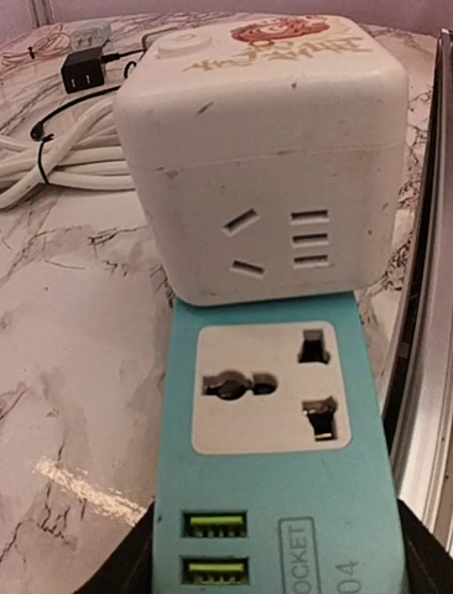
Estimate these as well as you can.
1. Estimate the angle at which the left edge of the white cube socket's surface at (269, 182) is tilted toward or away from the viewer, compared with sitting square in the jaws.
Toward the viewer by 3°
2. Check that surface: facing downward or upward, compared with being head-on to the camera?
Downward
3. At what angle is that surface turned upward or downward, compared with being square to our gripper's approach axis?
Downward by 23°
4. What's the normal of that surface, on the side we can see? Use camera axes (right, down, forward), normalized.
[-0.03, 0.72, -0.70]
